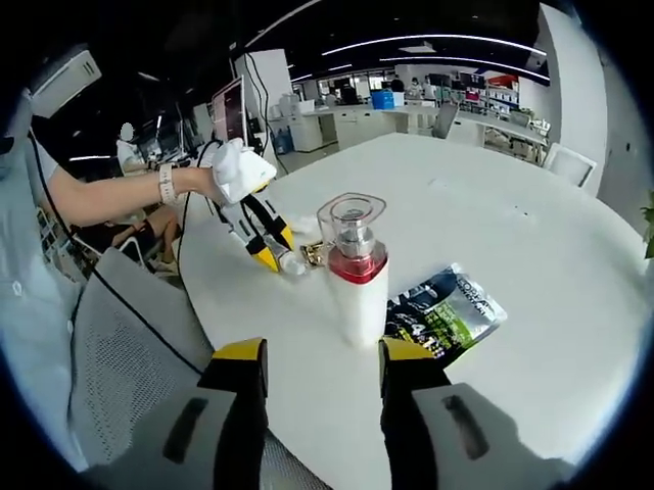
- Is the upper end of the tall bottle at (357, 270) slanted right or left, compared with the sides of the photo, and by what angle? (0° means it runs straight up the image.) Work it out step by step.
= Ends: upper (346, 193); lower (366, 347)
Result: 7° left
